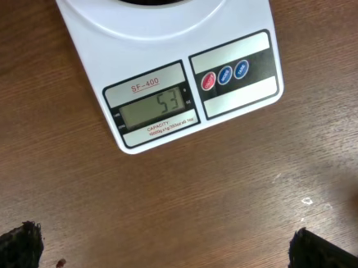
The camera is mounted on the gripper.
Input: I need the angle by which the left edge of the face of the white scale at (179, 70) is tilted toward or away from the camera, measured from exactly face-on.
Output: toward by 10 degrees
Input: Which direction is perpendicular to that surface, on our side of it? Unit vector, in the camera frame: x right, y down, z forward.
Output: [0.17, 0.30, -0.94]
